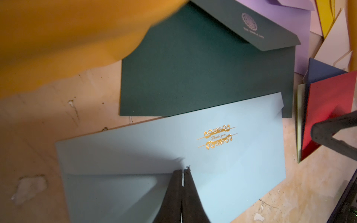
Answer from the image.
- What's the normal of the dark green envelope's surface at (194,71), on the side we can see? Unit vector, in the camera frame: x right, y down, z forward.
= (0.43, 0.09, -0.90)
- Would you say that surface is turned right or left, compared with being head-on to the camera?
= Right
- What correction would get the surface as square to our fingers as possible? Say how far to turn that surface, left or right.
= Turn it left by 28°
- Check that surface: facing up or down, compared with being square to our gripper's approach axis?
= Up
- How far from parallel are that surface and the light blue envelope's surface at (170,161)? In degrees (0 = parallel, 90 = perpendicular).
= 2°
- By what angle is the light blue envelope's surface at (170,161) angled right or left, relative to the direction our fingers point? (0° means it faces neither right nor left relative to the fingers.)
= Right by 28°
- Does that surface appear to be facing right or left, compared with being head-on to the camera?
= Right
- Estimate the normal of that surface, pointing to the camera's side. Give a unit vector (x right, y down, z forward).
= (0.43, 0.06, -0.90)
